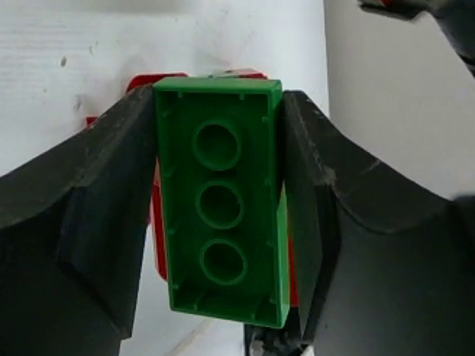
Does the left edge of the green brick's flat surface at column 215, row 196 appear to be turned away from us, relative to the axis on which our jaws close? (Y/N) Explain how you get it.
Normal (right, down, forward): (-0.27, 0.36, -0.89)
Line between the fingertips: (1.00, 0.00, -0.03)
Result: Y
